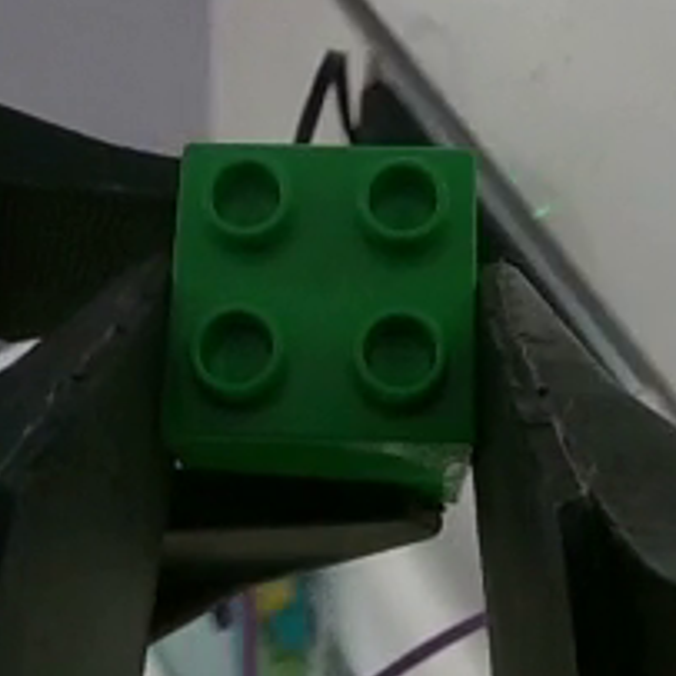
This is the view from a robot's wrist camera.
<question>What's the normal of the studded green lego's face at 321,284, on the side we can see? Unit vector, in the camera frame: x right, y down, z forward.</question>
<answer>(-0.08, -0.18, -0.98)</answer>
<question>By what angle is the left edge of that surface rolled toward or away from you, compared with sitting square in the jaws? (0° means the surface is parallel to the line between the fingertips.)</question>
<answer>2 deg away from me.</answer>
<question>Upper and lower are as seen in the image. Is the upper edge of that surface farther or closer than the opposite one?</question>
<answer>Farther.</answer>
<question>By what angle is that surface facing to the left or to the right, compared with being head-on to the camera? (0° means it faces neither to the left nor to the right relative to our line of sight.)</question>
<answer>5 deg to the left.</answer>
